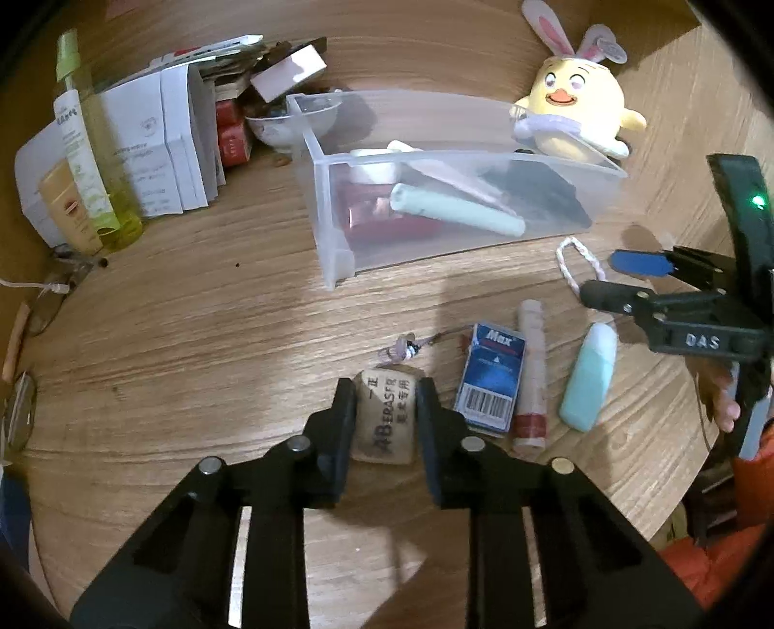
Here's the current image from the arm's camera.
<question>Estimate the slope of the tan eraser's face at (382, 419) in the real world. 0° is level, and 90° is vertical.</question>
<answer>5°.</answer>
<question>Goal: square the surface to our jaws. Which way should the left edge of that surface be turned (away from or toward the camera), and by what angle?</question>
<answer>Turn it 2° toward the camera.</answer>
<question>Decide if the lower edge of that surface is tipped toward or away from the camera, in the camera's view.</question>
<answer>Toward.</answer>
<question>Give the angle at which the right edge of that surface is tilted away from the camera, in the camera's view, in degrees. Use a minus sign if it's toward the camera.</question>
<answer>-2</answer>
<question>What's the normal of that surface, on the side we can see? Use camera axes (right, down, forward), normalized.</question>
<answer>[-0.02, -0.56, -0.83]</answer>
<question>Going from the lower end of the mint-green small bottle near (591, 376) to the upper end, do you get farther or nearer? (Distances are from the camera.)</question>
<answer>Farther.</answer>
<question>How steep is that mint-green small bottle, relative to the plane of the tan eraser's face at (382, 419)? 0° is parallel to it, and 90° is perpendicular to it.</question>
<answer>2°.</answer>
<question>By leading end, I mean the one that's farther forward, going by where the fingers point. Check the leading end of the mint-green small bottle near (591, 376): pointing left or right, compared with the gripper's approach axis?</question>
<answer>Right.</answer>
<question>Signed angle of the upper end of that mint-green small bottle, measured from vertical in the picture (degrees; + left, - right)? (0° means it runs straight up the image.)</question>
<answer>-17</answer>
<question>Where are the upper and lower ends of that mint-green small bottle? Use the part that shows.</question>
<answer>(605, 323) and (572, 428)</answer>
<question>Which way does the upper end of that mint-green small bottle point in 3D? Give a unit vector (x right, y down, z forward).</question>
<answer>[0.60, -0.69, 0.41]</answer>
